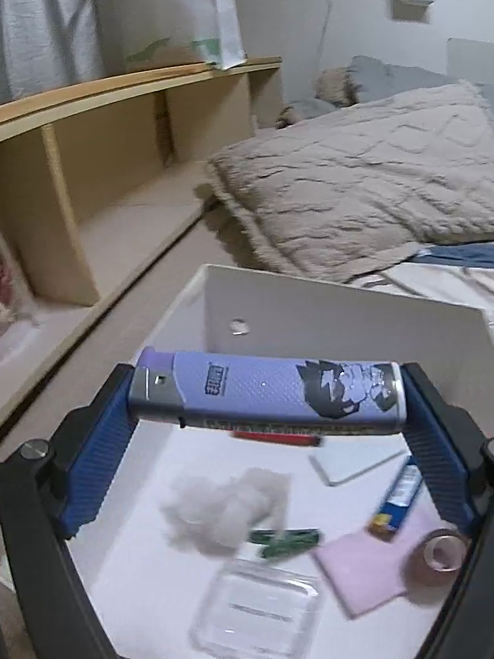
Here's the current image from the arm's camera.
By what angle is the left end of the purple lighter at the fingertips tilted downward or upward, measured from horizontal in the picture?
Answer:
3 degrees upward
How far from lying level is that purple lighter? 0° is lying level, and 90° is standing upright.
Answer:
1 degree
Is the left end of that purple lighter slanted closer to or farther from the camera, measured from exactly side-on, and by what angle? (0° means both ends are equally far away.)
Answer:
1 degree farther from the camera
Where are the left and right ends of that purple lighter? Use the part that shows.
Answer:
(130, 382) and (406, 398)
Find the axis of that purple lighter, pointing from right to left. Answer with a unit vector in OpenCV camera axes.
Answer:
(-0.99, -0.06, 0.08)
